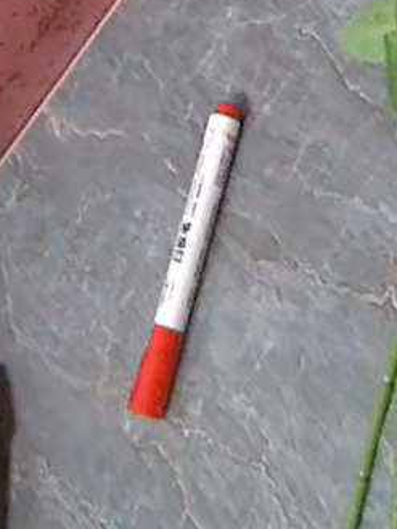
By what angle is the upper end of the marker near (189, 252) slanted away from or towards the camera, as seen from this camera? away by 6°
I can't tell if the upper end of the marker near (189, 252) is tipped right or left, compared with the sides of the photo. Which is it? right
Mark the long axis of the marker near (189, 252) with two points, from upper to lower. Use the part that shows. (230, 101) and (144, 419)
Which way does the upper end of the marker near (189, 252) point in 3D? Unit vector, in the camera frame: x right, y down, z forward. (0.28, -0.96, 0.09)
